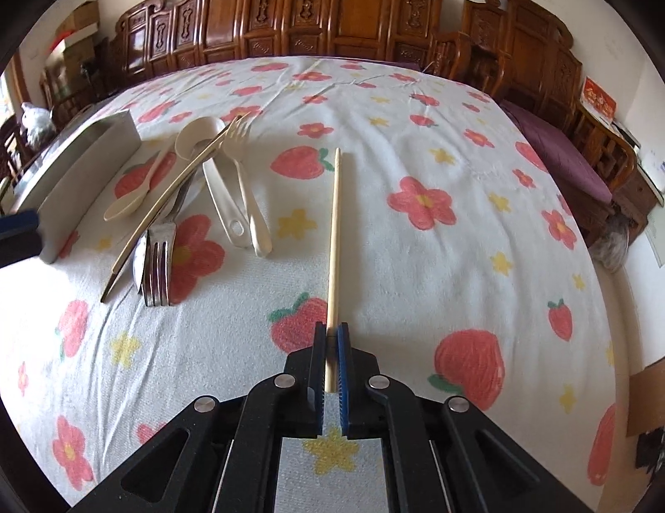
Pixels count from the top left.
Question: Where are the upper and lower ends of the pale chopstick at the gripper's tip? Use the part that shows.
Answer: x=337, y=148 and x=330, y=392

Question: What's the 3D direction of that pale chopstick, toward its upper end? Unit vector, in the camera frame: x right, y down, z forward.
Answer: (0.03, -0.81, 0.59)

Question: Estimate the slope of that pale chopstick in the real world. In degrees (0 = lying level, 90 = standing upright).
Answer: 2 deg

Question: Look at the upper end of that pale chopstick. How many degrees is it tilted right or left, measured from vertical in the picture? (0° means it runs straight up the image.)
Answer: 2 deg right

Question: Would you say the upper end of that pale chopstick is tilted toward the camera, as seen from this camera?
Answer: no

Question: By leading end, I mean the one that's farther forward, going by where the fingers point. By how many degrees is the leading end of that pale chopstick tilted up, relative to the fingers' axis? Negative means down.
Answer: 42

